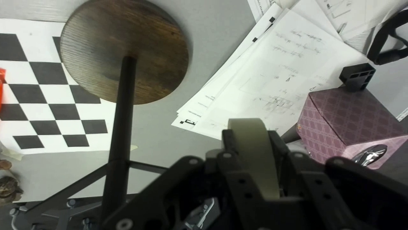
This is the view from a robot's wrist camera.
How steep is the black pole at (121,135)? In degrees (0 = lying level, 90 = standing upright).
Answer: 88 deg
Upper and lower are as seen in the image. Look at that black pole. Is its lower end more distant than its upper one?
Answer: no
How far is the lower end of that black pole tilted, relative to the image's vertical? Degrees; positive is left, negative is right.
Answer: 6
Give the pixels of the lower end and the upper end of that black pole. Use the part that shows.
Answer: (111,220) and (129,56)
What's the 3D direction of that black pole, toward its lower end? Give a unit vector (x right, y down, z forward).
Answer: [0.16, 0.71, -0.69]
